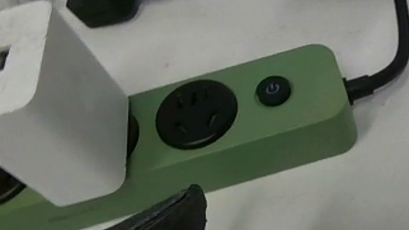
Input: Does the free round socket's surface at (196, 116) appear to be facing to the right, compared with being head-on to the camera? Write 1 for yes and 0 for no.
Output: 0
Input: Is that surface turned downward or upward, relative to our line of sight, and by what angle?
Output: upward by 39°
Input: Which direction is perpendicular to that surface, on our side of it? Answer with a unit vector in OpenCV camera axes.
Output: (-0.35, -0.59, -0.73)
